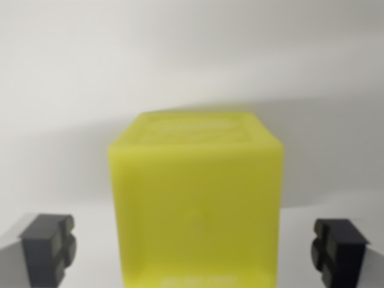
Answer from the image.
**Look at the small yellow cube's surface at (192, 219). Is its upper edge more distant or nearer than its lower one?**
Nearer

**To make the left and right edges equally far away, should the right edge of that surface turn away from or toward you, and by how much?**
Turn it away from me by 2°

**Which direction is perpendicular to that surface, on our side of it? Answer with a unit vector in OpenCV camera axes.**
[-0.03, 0.28, -0.96]

